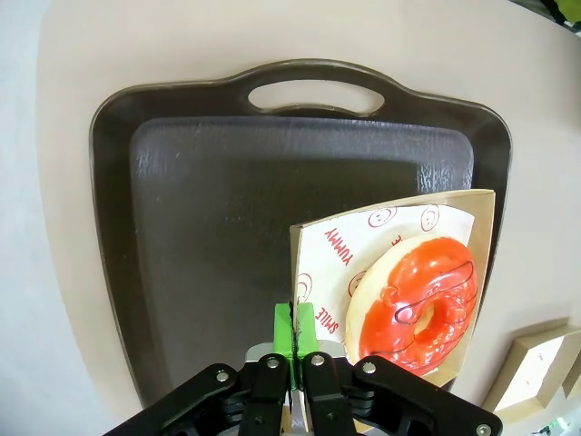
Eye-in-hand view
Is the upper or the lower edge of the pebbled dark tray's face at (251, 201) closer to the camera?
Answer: Upper
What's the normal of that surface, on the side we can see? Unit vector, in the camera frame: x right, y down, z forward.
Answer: [0.07, 0.28, -0.96]
